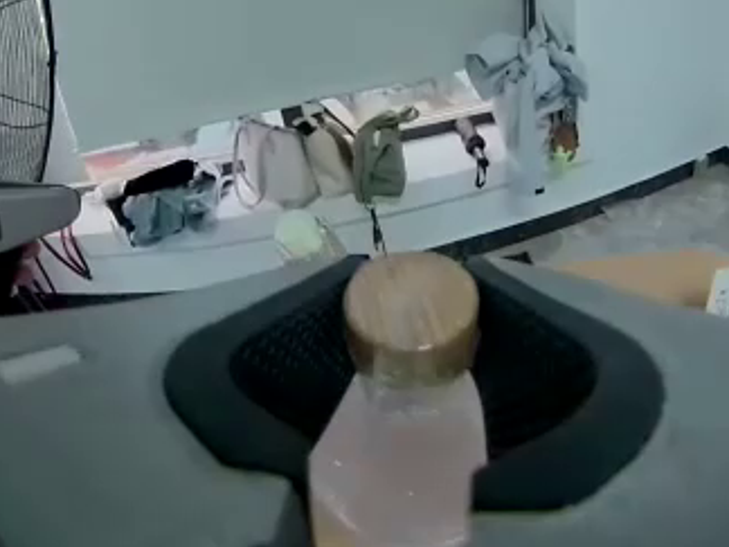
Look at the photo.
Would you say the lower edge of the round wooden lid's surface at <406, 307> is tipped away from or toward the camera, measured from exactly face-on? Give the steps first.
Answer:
Normal (right, down, forward): x=-0.16, y=-0.47, z=-0.87
Result: toward
